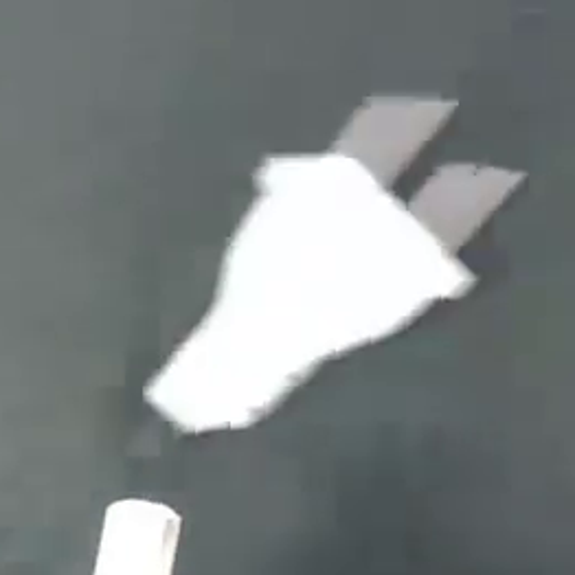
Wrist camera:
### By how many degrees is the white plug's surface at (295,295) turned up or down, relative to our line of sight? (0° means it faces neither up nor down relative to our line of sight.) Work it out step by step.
Normal (right, down, forward): [0.00, -0.09, -1.00]
Result: 5° up

